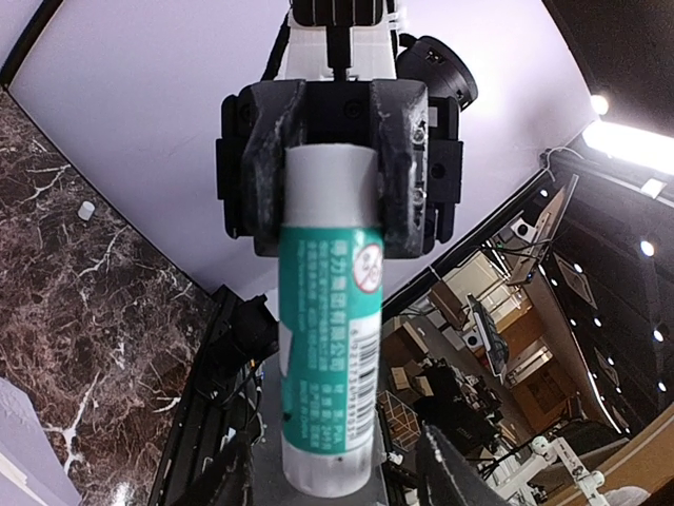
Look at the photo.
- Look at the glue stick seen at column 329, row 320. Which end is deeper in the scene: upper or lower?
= lower
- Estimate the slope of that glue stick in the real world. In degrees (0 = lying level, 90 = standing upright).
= 41 deg
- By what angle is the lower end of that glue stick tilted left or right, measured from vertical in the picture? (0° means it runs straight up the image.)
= 0 deg
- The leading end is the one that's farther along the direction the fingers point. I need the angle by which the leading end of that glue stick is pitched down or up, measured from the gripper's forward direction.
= up by 74 deg
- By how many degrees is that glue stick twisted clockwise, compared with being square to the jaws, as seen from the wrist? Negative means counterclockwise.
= 1
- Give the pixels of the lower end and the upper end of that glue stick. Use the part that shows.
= column 328, row 497 and column 330, row 144
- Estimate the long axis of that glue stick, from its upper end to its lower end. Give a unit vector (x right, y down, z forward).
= x=-0.01, y=0.99, z=0.13
